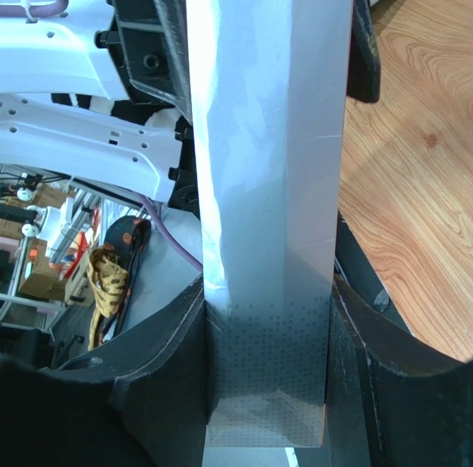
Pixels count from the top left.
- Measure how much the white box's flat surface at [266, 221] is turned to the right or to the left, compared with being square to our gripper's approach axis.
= Right by 1°.
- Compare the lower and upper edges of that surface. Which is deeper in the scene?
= Lower.
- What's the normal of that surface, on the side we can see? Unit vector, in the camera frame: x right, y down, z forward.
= [-0.06, 0.28, -0.96]
